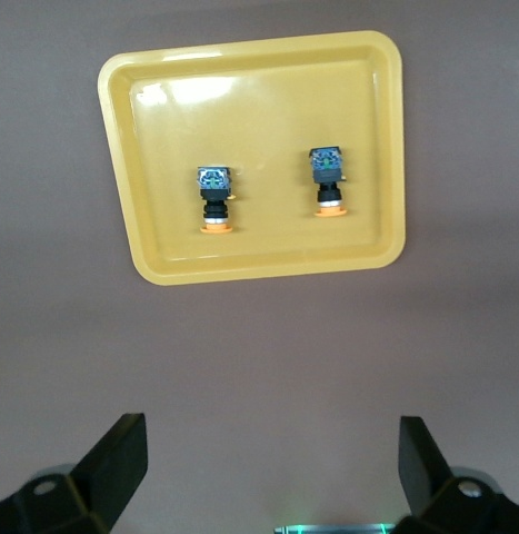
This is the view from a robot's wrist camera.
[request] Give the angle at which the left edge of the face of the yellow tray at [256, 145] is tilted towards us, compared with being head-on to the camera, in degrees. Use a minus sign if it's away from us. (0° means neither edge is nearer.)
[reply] -6
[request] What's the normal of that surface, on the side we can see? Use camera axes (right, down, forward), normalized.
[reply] [-0.10, 0.29, -0.95]
